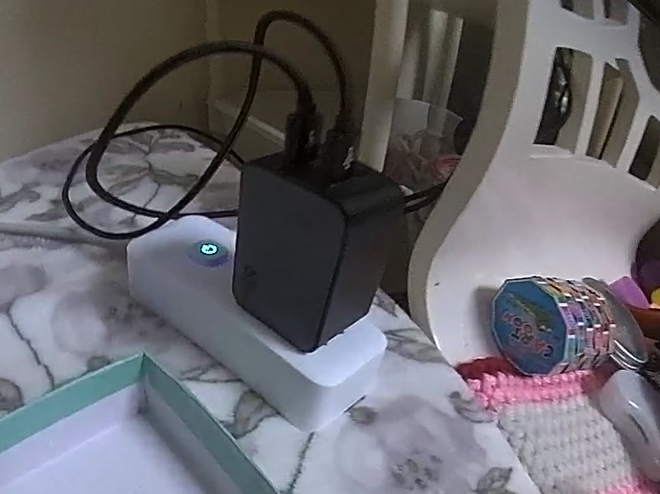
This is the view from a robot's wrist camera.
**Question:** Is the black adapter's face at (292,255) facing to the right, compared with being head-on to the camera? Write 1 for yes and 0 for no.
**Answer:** 0

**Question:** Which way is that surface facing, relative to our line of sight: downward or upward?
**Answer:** down

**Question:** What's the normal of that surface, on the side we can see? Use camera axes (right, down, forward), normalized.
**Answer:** [-0.55, 0.35, -0.76]

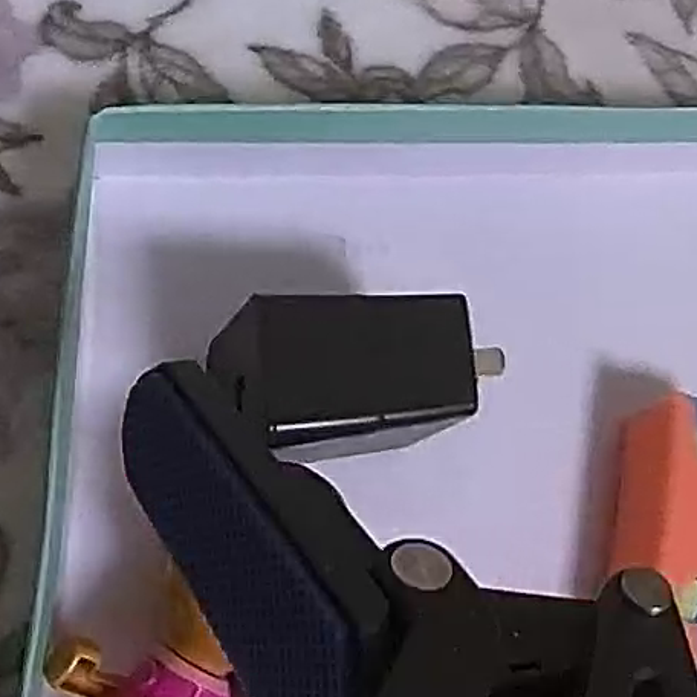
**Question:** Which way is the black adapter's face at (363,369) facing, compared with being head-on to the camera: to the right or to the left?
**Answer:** right

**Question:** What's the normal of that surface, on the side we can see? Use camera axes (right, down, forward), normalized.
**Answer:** [0.42, -0.27, -0.87]

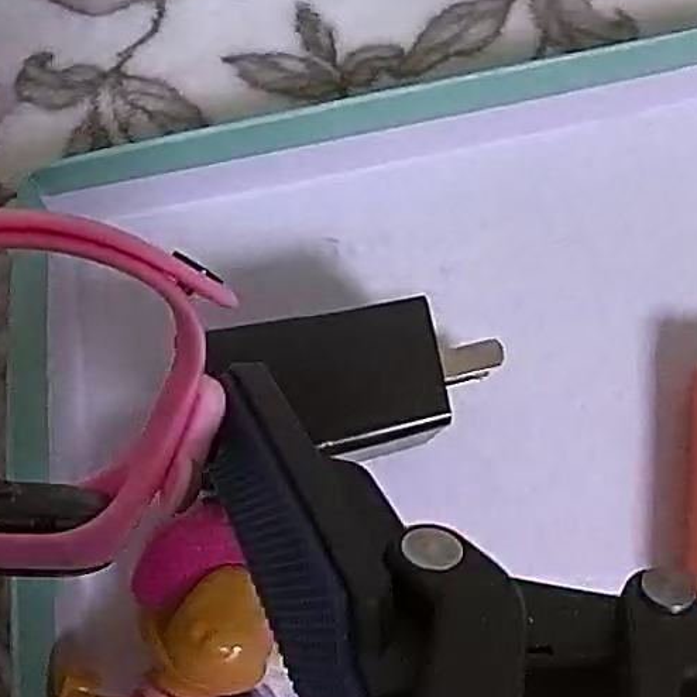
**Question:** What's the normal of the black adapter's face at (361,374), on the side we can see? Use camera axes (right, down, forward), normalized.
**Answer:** [0.10, -0.22, -0.97]

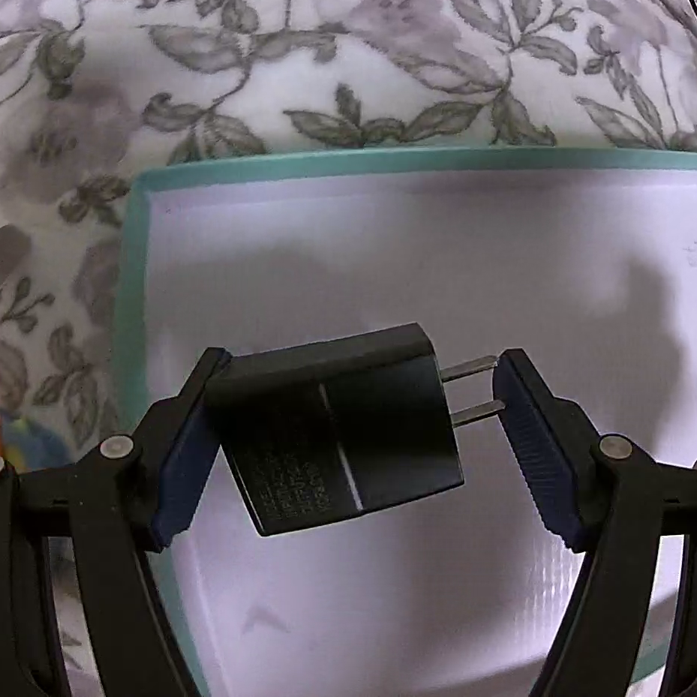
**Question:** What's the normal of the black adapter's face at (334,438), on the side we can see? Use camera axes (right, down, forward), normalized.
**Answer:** [0.05, 0.13, -0.99]

